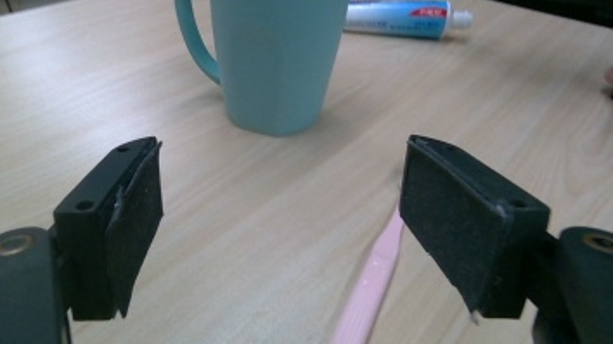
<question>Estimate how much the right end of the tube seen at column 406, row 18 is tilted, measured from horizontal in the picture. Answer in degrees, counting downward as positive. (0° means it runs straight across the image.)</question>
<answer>2</answer>
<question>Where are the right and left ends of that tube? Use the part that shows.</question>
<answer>column 472, row 20 and column 347, row 15</answer>
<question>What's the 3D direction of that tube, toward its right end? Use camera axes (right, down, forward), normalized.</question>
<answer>(0.99, 0.12, -0.04)</answer>
